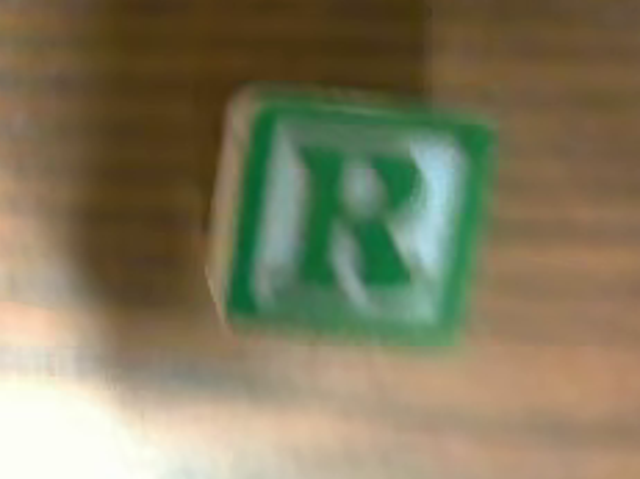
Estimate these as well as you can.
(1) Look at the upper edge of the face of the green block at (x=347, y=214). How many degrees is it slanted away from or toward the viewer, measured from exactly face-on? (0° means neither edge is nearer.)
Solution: 5° toward the viewer
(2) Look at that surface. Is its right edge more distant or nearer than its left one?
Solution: more distant
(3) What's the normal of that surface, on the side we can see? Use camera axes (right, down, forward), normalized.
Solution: x=0.19, y=0.11, z=-0.98
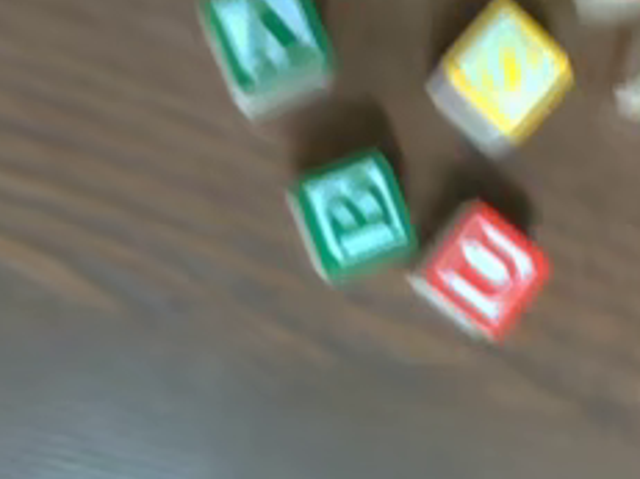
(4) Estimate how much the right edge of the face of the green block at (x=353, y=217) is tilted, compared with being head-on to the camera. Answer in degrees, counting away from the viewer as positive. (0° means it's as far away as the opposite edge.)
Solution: 6
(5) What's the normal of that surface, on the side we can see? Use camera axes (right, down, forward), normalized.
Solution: x=0.07, y=-0.02, z=-1.00
